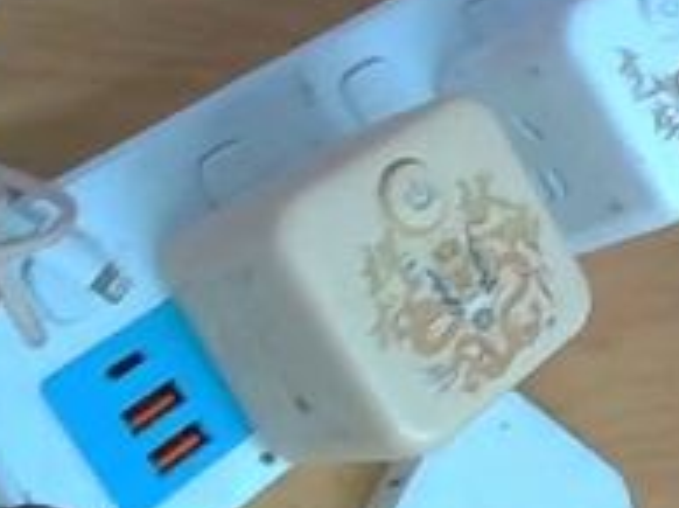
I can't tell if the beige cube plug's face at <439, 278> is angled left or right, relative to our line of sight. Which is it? Right.
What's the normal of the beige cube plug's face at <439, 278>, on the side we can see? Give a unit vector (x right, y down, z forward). [0.44, -0.14, -0.89]
